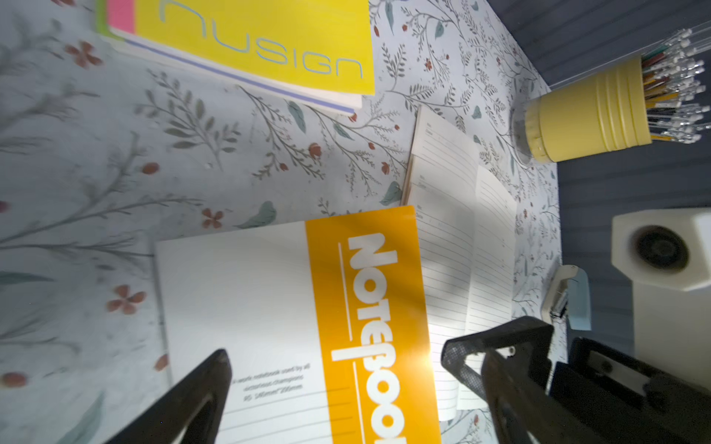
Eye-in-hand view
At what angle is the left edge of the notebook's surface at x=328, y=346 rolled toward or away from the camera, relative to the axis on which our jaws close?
away by 6 degrees
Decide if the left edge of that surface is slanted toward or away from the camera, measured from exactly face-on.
away
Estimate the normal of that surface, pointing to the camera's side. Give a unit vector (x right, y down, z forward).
x=-0.11, y=0.06, z=-0.99
